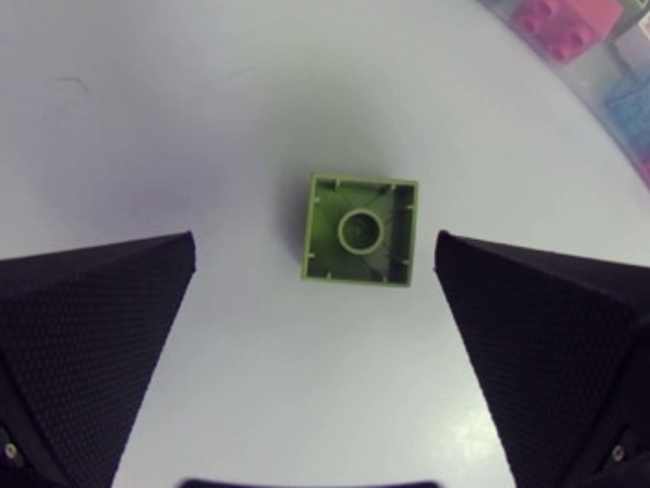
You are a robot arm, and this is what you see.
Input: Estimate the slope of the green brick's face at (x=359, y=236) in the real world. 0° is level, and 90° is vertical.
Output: 1 degree
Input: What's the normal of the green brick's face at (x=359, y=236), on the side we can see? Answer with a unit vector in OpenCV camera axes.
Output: [-0.01, 0.01, -1.00]
